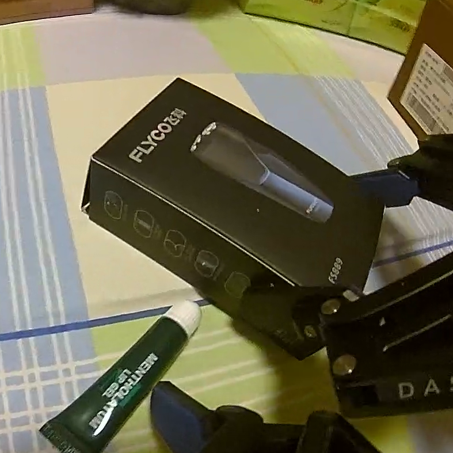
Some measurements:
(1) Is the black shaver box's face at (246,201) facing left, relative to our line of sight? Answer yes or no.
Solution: No.
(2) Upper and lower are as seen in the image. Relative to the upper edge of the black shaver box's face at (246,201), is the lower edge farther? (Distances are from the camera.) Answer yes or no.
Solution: No.
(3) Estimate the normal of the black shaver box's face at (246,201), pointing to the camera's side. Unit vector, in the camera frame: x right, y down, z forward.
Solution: (0.29, -0.57, -0.77)
